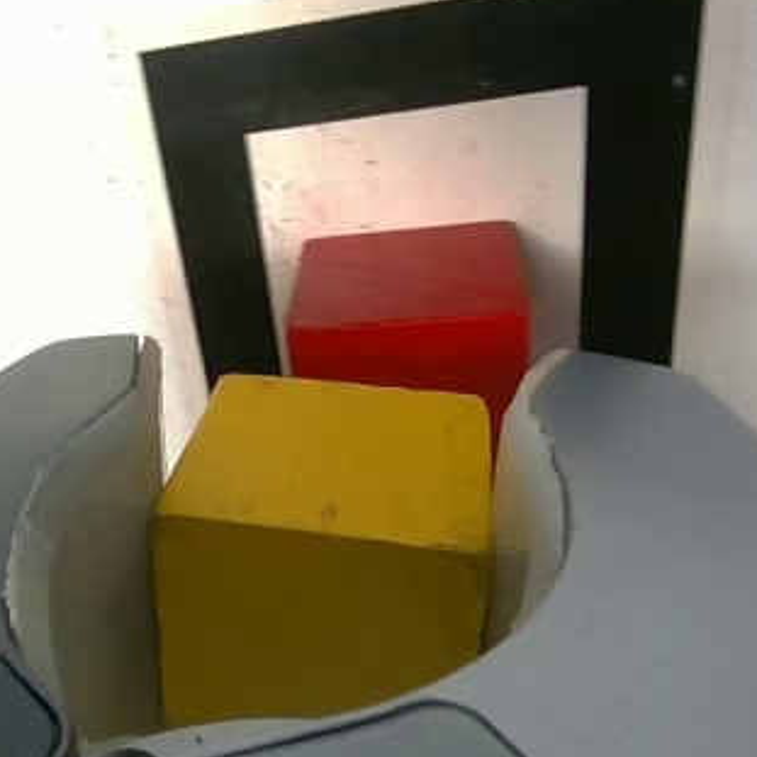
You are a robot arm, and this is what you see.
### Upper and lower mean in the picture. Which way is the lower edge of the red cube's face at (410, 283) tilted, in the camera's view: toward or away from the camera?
Toward the camera

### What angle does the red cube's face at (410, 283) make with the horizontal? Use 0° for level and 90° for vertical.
90°

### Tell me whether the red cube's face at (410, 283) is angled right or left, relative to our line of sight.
Left

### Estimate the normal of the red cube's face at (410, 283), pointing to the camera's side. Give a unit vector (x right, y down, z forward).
(-0.08, -0.86, -0.51)

